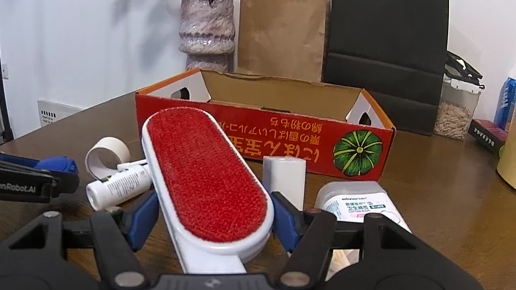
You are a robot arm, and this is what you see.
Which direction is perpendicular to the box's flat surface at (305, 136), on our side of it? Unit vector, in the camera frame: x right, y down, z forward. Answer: (-0.19, 0.43, -0.88)
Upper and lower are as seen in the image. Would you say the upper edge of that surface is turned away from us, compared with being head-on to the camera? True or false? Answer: false
